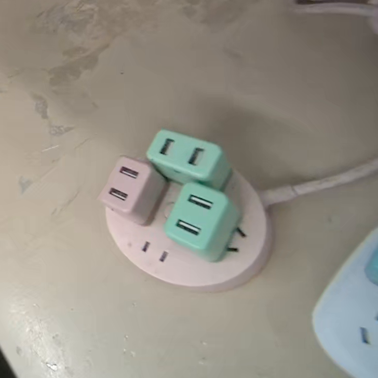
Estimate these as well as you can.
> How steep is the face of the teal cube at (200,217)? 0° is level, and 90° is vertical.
1°
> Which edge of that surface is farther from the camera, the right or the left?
the left edge
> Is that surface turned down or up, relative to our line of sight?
up
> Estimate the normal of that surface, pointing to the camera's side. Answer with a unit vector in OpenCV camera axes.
[-0.20, -0.25, -0.95]
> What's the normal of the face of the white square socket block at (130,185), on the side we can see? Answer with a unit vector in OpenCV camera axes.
[-0.21, -0.24, -0.95]
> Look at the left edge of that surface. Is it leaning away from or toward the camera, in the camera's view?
away from the camera
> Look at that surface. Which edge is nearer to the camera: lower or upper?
the lower edge
